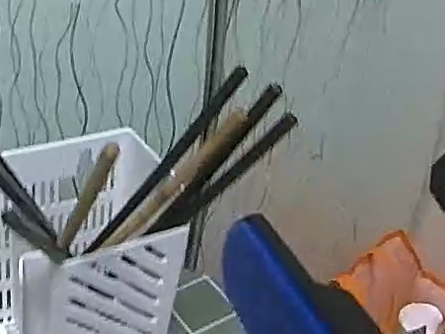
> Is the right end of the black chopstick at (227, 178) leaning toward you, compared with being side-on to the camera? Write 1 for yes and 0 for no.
1
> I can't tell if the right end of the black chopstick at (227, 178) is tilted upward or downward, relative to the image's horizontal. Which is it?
Upward
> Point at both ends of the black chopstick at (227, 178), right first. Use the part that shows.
(296, 118) and (155, 234)
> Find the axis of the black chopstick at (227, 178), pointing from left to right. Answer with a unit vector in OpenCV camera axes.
x=0.71, y=-0.58, z=-0.40
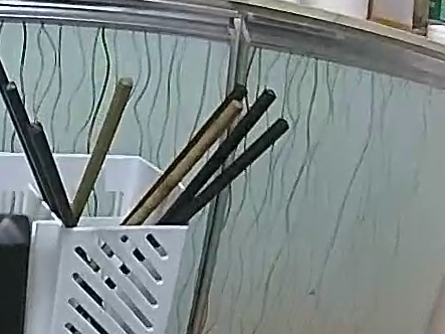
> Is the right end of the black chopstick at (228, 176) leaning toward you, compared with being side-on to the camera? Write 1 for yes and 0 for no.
1
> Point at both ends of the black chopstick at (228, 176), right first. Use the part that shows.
(288, 123) and (166, 228)
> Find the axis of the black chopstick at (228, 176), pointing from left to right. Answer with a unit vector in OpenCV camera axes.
x=0.74, y=-0.64, z=-0.20
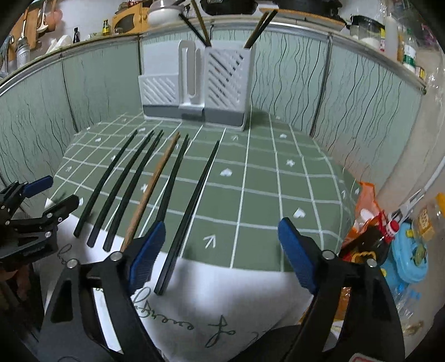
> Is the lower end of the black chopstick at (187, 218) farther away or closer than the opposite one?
Closer
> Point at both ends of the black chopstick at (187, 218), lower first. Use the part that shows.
(158, 295) and (218, 141)
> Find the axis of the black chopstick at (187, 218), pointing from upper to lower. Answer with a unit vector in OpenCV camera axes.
x=-0.20, y=0.68, z=-0.70
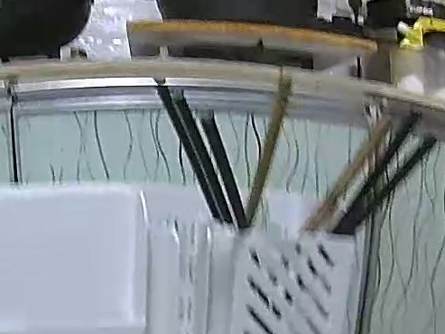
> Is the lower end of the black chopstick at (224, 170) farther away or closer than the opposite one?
Farther away
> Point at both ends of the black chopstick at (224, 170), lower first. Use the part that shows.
(243, 229) and (204, 112)
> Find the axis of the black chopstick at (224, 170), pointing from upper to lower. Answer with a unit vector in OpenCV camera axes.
x=0.24, y=0.81, z=0.53
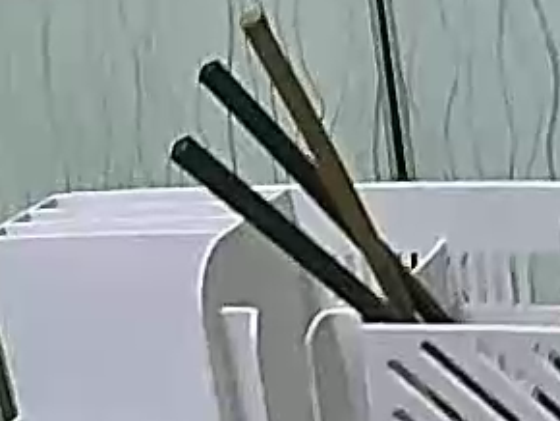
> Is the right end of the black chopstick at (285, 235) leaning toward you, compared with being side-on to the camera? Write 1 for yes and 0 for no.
0
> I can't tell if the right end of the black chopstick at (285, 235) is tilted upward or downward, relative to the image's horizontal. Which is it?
Downward
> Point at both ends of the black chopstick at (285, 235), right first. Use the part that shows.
(396, 329) and (173, 144)
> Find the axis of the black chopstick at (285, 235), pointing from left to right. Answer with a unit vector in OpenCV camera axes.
x=0.70, y=0.60, z=0.39
